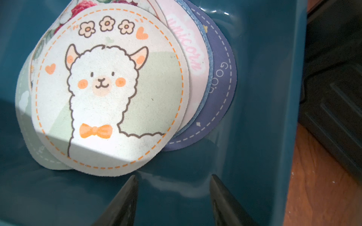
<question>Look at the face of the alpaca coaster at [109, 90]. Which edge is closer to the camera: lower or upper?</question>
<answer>The lower edge</answer>
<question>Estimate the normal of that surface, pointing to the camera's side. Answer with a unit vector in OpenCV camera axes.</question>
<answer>x=-0.03, y=-0.10, z=-0.99</answer>
